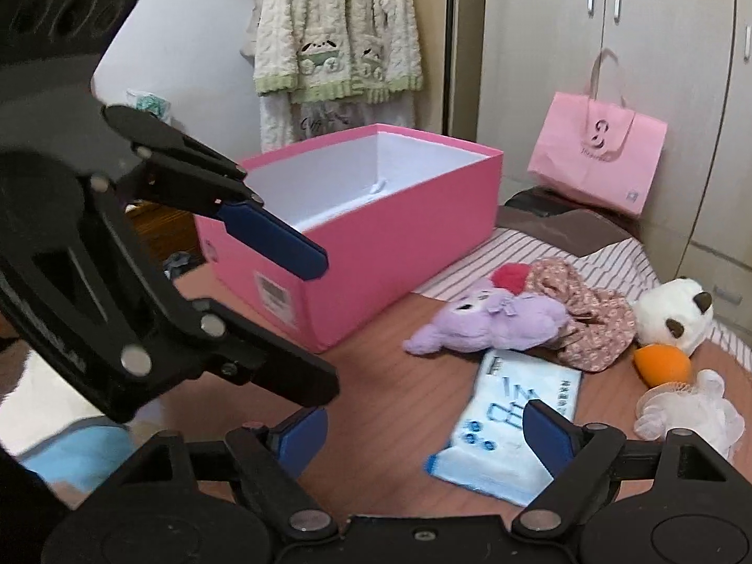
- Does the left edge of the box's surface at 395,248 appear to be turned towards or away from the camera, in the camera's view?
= Towards.
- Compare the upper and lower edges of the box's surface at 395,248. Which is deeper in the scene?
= Lower.
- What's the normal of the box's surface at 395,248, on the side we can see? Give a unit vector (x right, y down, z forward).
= (0.72, 0.38, -0.58)
